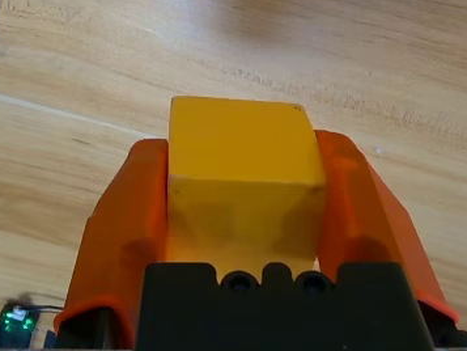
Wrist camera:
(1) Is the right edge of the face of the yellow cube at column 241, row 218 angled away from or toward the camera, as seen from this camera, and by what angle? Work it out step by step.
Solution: Normal (right, down, forward): [0.05, 0.59, -0.80]
Result: 5° away from the camera.
